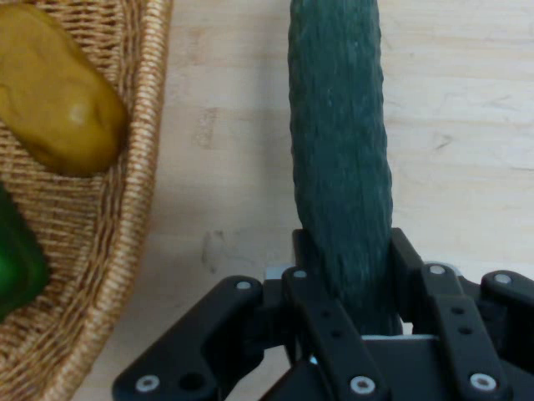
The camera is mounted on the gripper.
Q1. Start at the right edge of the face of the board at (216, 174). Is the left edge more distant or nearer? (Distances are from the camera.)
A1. More distant.

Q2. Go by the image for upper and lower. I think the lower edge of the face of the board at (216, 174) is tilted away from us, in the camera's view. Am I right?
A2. No.

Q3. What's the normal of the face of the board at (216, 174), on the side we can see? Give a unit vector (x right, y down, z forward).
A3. x=-0.07, y=-0.22, z=-0.97

